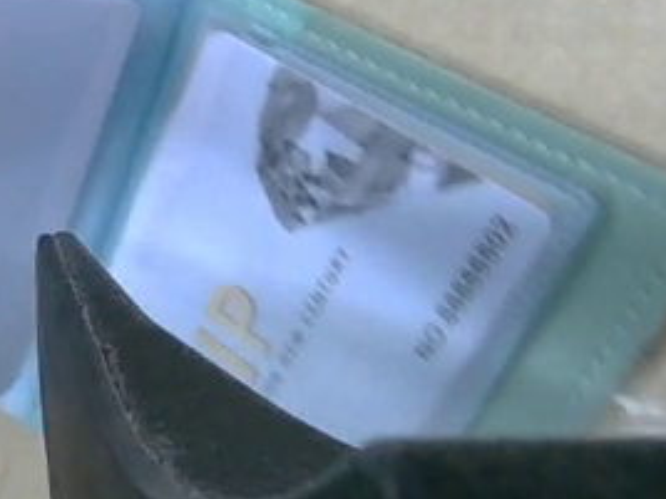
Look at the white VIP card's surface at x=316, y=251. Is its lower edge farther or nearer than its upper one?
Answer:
farther
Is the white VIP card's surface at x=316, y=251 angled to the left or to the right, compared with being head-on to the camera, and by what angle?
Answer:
19° to the left
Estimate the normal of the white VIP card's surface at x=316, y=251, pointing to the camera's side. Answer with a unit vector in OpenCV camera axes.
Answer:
x=-0.30, y=0.33, z=-0.90
